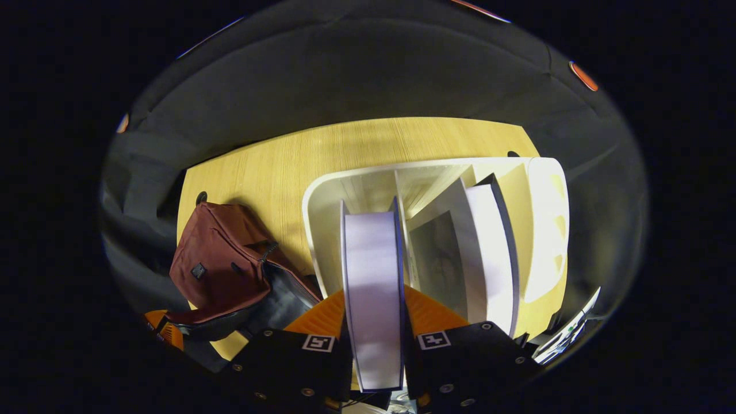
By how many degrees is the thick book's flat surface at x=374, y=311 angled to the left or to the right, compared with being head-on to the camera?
right by 3 deg
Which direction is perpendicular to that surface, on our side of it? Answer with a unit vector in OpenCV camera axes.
x=0.01, y=-0.53, z=-0.85
